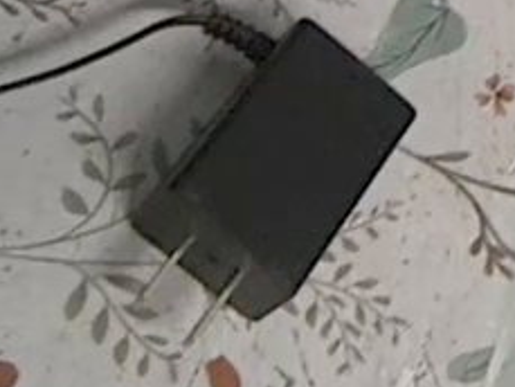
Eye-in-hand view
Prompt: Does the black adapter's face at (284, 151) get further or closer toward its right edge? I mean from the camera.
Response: further

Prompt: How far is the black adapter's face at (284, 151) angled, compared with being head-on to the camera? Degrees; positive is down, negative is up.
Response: -18

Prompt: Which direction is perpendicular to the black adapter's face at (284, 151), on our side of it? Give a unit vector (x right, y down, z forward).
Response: [0.34, -0.27, -0.90]

